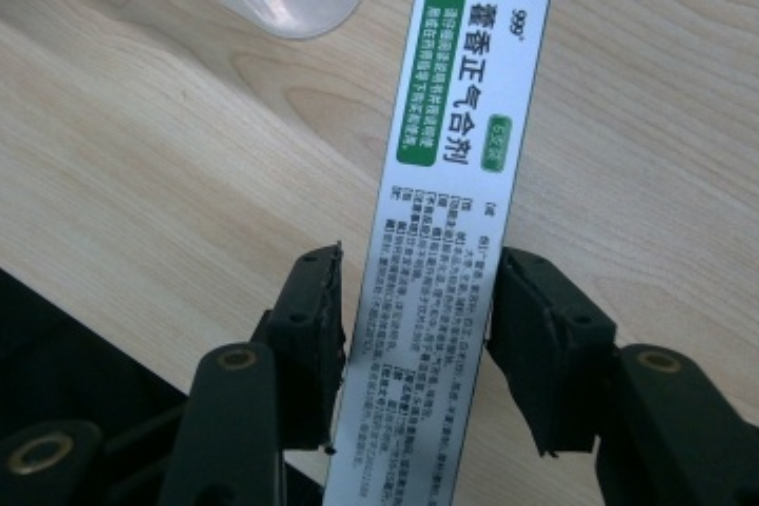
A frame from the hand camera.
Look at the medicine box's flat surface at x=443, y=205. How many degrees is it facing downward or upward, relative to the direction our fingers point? 13 deg up
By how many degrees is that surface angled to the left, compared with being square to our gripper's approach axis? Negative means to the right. 7
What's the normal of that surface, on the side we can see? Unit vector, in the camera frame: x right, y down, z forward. (-0.11, 0.09, -0.99)
